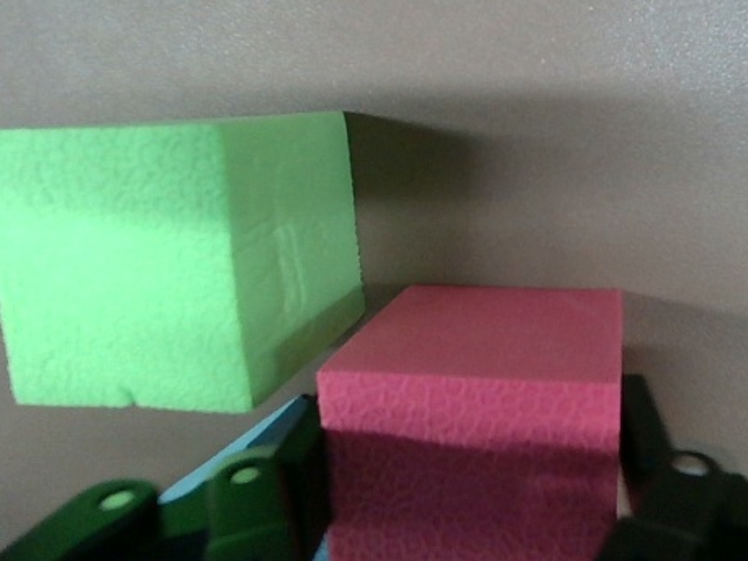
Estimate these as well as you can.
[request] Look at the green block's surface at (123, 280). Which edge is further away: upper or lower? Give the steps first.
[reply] Normal (right, down, forward): x=-0.34, y=0.27, z=-0.90
Result: lower
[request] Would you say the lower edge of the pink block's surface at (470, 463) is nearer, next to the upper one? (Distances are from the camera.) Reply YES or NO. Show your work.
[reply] Normal (right, down, forward): x=-0.32, y=0.29, z=-0.90
Result: NO
